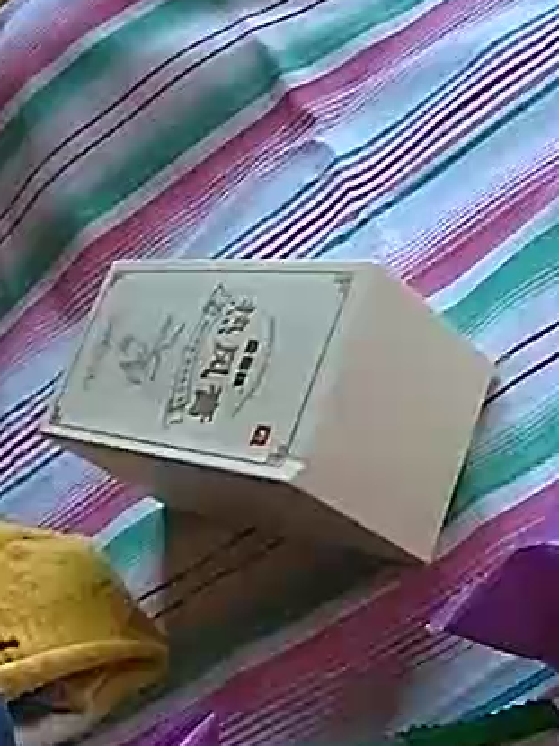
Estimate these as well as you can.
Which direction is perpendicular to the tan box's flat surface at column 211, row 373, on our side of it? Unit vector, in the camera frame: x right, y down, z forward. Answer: (-0.63, -0.41, -0.66)
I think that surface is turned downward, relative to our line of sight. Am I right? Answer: Nope.
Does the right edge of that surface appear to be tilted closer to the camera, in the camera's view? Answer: Yep.
